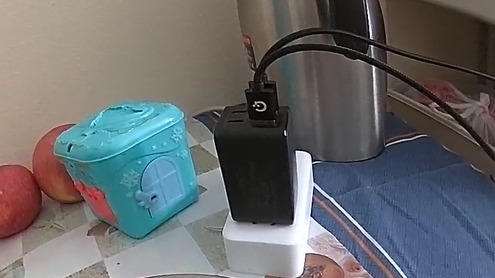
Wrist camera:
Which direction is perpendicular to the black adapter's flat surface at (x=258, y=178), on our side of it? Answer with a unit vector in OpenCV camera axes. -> (-0.12, 0.47, -0.87)
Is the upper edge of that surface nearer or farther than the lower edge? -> nearer
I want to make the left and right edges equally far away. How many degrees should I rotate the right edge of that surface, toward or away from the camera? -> turn it 8° away from the camera
